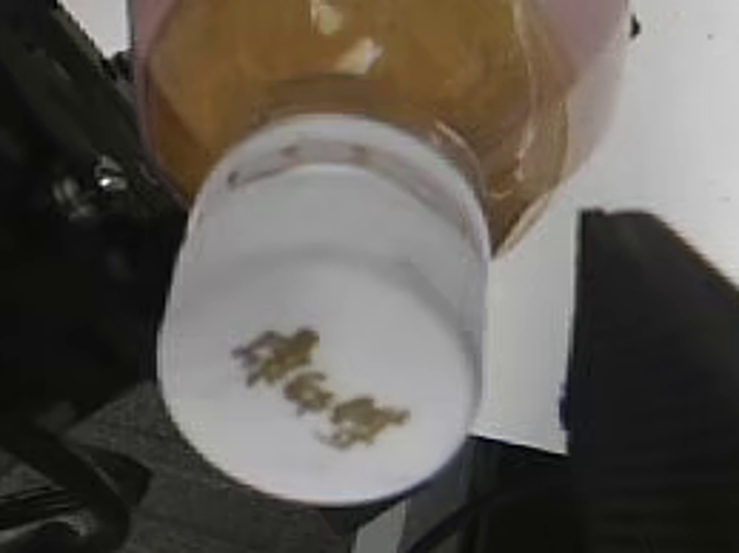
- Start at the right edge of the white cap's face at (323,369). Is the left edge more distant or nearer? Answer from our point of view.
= More distant
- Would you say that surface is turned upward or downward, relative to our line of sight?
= Downward
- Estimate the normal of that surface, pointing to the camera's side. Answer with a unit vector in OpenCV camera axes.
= [-0.14, 0.37, -0.92]
